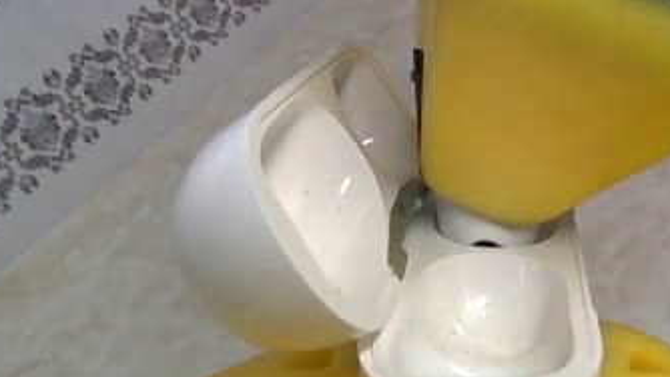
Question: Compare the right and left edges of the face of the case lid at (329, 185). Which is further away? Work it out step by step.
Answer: Normal (right, down, forward): [0.77, -0.51, -0.39]
Result: The right edge.

